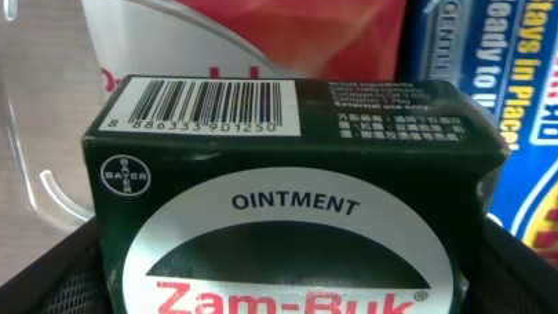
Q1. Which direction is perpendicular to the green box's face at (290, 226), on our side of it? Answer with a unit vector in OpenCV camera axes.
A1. [-0.01, 0.53, -0.85]

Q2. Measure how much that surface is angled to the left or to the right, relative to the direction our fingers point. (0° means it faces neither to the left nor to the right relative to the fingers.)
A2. to the left by 1°

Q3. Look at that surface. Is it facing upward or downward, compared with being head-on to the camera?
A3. downward

